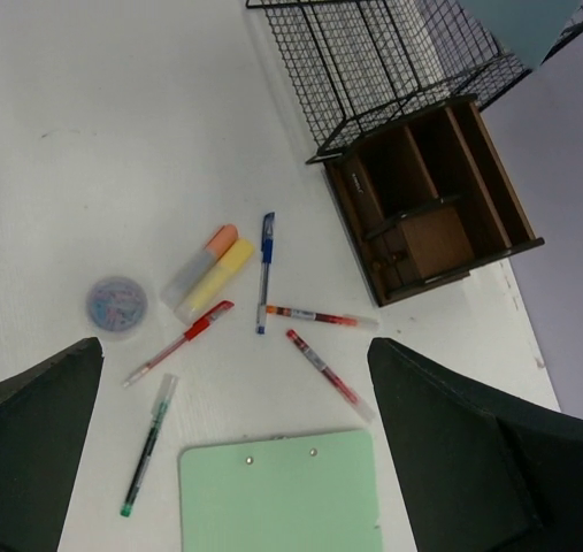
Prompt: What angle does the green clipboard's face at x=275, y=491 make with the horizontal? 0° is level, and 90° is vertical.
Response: 2°

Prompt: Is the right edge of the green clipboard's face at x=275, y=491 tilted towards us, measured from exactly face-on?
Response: No

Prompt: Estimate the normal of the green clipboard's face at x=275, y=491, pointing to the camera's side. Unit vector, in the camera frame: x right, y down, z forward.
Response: [0.36, -0.21, -0.91]

